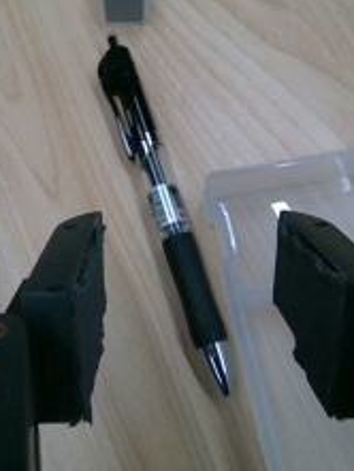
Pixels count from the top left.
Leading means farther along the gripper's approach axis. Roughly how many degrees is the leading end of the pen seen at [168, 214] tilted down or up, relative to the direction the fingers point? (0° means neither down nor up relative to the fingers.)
Up by 48°.
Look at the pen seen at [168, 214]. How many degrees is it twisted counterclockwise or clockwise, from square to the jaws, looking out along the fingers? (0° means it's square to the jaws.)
Counterclockwise by 23°.
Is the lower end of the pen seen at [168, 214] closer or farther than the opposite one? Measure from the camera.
Closer.
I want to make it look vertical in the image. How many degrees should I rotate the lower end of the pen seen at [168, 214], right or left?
Turn it left by 19°.
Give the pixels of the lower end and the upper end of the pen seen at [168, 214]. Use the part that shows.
[230, 392] and [106, 38]
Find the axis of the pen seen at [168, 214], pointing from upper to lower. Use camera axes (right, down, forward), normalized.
x=0.31, y=0.89, z=-0.33
